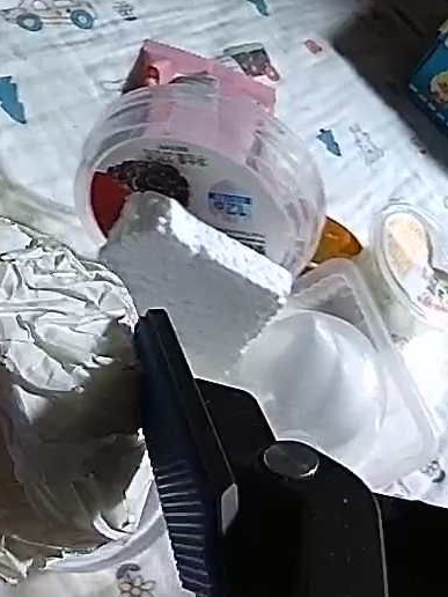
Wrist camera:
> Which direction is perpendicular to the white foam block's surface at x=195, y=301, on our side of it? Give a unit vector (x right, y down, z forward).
x=-0.18, y=0.69, z=-0.70
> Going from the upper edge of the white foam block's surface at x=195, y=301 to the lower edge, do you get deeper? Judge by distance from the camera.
yes
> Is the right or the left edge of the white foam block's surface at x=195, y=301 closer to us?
right
